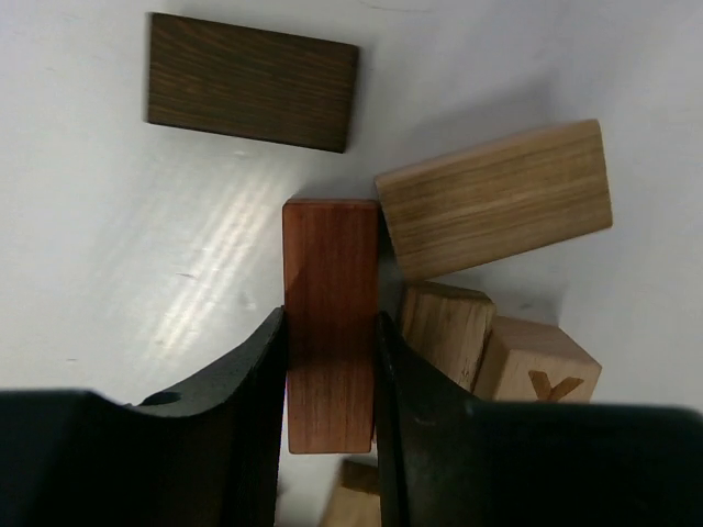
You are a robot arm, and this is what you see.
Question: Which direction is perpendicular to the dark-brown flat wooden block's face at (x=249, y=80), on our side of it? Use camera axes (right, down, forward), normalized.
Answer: x=0.00, y=0.26, z=-0.97

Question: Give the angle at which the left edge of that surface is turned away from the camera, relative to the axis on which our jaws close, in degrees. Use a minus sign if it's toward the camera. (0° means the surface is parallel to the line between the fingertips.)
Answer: 0

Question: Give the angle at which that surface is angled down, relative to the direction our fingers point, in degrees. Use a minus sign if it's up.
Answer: -35

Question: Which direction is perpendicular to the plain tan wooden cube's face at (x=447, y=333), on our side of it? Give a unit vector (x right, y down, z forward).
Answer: x=-0.01, y=0.23, z=-0.97

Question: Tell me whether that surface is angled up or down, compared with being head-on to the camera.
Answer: down

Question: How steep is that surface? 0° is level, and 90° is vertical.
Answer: 2°

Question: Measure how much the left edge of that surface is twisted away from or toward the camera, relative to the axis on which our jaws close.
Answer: 0°

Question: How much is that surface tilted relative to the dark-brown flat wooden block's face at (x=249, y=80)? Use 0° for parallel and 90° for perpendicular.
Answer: 2°

